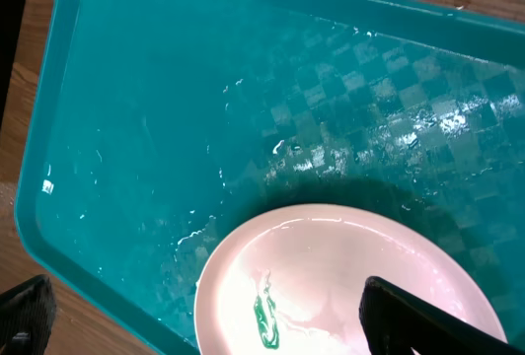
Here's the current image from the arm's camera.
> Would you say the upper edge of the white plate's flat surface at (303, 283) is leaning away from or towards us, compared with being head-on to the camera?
towards
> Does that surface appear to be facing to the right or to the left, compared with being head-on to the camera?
left
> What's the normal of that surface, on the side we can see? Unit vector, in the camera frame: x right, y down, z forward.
(-0.23, 0.14, -0.96)
